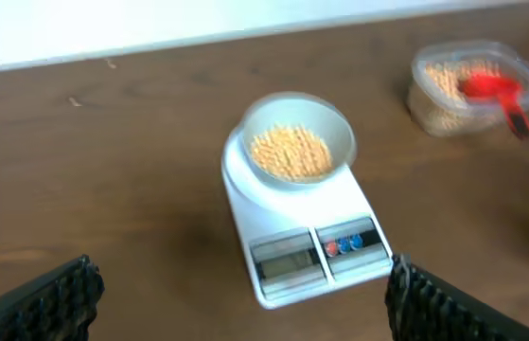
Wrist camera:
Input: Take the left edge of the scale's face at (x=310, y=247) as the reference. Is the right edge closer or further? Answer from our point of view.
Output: Further
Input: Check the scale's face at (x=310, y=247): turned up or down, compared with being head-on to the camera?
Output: Up
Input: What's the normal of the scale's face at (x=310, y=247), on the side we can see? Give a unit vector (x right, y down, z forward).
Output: [0.14, -0.47, -0.87]
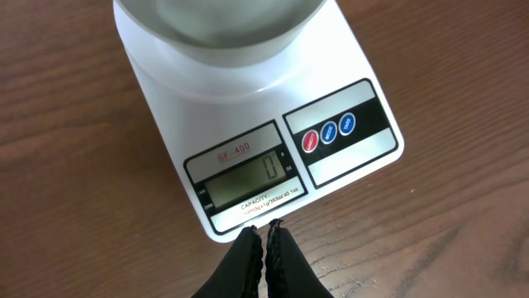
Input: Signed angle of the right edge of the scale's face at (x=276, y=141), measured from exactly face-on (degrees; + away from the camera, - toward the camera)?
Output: 7
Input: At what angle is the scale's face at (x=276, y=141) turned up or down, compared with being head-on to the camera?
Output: Up by 4 degrees
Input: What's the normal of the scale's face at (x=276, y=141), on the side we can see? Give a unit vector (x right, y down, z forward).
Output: [0.07, -0.05, -1.00]
